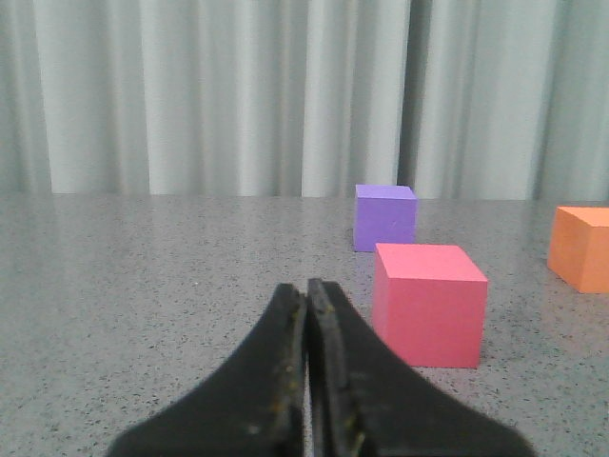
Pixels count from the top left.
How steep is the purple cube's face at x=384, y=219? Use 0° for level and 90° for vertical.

89°

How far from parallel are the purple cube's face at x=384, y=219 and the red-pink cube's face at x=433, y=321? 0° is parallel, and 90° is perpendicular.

1°

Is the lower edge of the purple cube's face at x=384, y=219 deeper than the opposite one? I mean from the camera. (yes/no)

Yes

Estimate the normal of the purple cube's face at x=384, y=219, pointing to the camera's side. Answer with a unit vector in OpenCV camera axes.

(-0.06, 0.32, -0.95)

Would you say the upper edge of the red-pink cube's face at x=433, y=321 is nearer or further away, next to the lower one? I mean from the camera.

Nearer

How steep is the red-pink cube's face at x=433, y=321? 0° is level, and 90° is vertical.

89°

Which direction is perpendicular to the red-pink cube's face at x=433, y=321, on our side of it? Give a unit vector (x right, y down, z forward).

(-0.07, 0.33, -0.94)

